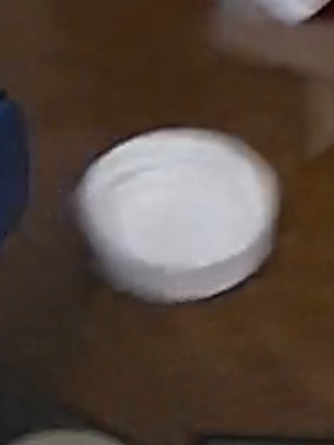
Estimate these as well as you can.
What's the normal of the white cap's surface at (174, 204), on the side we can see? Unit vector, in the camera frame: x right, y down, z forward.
[0.01, -0.63, -0.77]

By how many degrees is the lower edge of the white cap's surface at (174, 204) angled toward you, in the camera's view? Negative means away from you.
40

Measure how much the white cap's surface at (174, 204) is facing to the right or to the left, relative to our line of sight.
1° to the right

